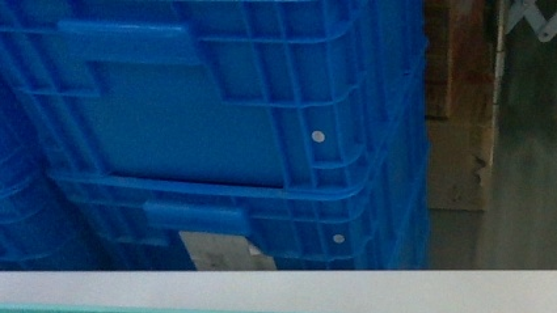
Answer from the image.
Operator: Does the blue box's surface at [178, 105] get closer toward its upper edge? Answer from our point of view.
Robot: Yes.
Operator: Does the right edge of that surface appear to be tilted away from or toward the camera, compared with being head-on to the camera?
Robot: Toward.
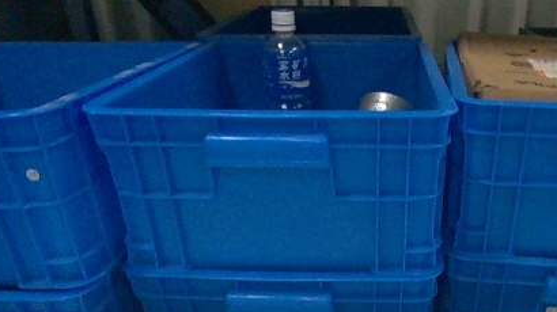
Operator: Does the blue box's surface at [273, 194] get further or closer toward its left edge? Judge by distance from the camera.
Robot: Further.
